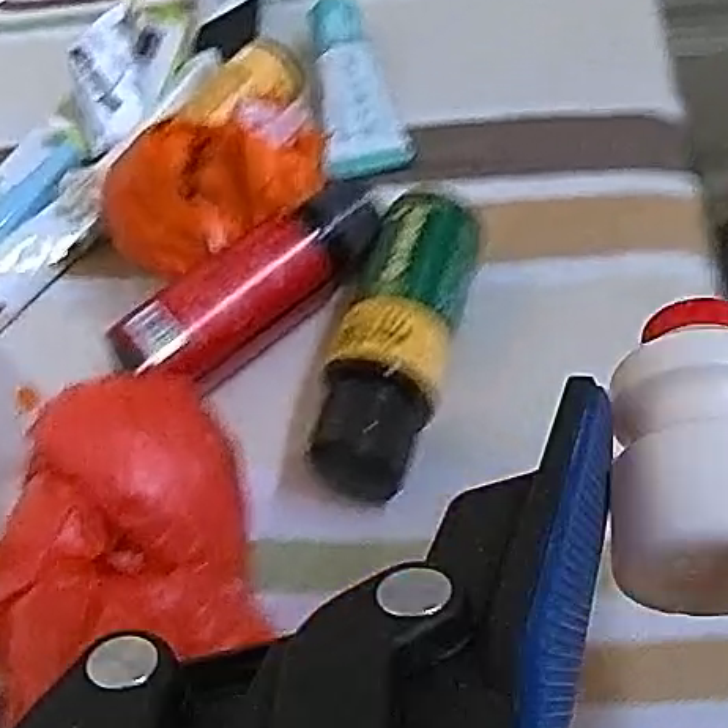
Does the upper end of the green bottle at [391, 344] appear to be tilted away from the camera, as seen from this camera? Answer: yep
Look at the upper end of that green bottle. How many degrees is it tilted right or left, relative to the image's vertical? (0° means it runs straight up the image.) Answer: 17 degrees right
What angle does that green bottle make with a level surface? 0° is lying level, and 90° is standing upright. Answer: 7 degrees
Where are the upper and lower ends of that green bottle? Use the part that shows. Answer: [441, 192] and [347, 497]
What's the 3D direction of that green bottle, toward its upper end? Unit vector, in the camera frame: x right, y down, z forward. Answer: [0.27, -0.81, 0.52]
